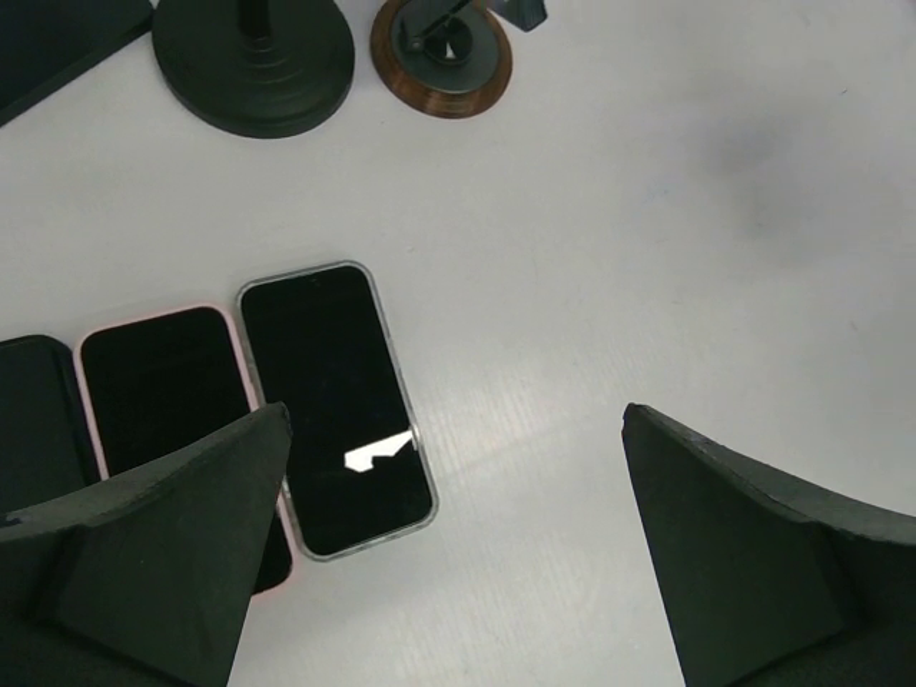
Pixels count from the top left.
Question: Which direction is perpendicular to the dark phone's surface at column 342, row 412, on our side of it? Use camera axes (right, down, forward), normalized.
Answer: (0.24, -0.20, -0.95)

